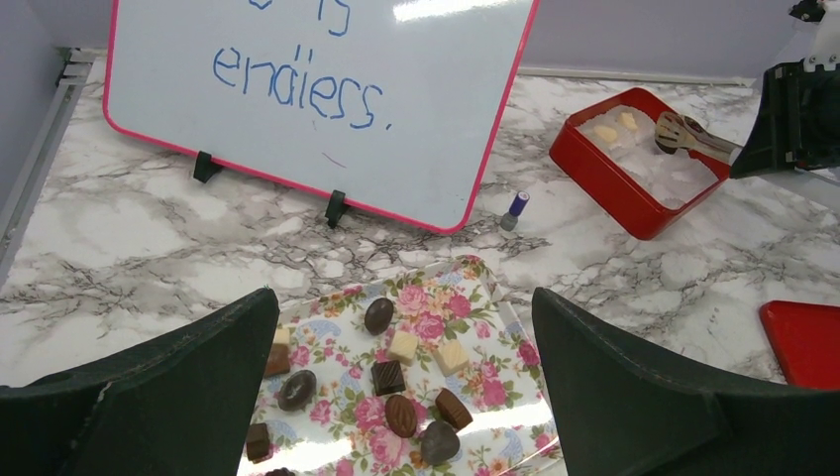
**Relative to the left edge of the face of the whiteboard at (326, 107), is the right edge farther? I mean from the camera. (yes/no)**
No.

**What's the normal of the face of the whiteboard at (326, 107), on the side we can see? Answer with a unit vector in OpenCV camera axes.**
x=-0.11, y=0.21, z=-0.97

